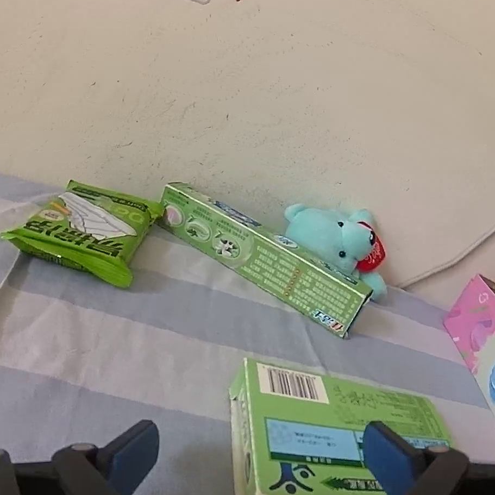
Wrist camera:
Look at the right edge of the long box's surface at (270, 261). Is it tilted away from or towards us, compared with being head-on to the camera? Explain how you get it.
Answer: Normal (right, down, forward): [-0.47, 0.16, -0.87]
Result: Towards us.
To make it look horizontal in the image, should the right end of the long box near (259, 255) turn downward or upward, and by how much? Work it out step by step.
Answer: Ends: right (358, 318); left (159, 196)
Result: Turn it 32° upward.
